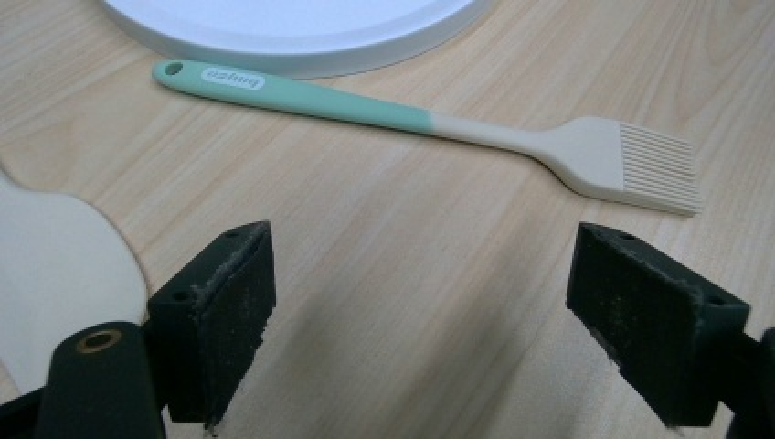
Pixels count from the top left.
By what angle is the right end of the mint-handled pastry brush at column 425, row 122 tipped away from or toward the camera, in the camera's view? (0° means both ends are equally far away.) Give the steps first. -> Ends: right column 711, row 180; left column 154, row 69
Axis, left to right (right, down, forward): (0.98, 0.21, -0.06)
Result: 2° toward the camera
